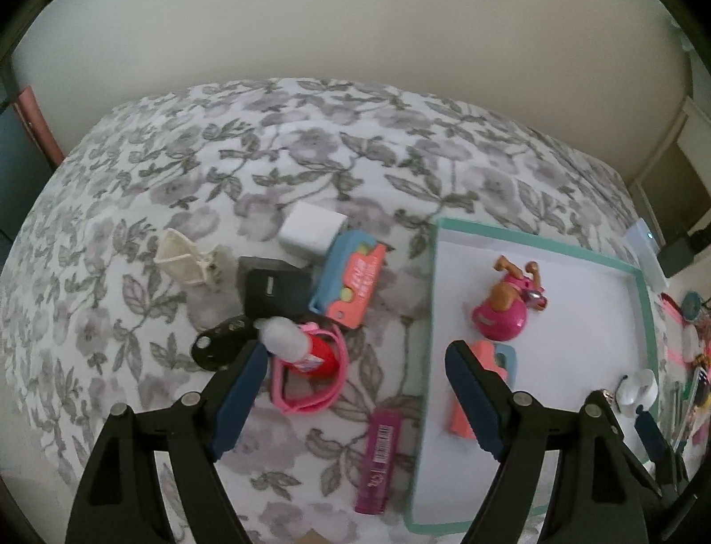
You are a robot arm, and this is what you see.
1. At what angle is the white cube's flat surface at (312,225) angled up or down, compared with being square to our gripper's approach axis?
Up by 41 deg
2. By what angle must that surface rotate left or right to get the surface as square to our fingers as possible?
Turn it left by 3 deg
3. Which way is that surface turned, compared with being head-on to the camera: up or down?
Up
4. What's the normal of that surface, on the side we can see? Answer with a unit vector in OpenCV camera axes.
[0.06, -0.42, -0.90]
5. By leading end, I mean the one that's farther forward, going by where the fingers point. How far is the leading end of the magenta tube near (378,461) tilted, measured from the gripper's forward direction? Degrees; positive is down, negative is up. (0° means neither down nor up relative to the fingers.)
-48
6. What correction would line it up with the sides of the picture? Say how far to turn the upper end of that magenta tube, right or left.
Turn it left by 8 deg
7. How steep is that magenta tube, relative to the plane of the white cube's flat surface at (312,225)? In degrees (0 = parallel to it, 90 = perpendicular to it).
1 deg
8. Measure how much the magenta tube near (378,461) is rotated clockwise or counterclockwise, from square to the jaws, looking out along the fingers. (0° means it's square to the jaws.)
Clockwise by 10 deg
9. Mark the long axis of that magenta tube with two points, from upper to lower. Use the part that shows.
(385,407) and (370,514)
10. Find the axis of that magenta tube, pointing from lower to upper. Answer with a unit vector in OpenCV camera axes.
[0.12, -0.88, 0.45]
